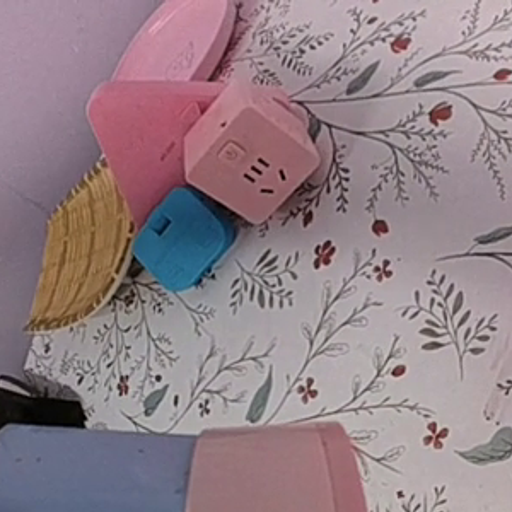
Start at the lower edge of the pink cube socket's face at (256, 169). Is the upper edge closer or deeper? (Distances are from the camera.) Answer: Closer.
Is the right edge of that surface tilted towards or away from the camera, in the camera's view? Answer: Away from the camera.
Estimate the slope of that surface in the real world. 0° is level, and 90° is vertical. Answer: 78°.
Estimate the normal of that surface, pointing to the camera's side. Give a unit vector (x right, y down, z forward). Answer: [0.14, 0.55, -0.83]
